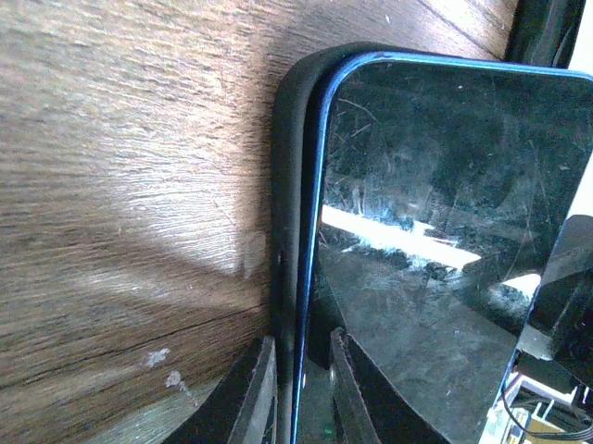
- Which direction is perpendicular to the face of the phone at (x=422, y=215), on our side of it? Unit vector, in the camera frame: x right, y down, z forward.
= x=0.39, y=0.35, z=-0.85
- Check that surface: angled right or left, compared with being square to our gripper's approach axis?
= Right.
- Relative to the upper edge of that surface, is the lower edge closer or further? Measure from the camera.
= Further.
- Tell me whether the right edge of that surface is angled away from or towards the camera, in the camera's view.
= Away.
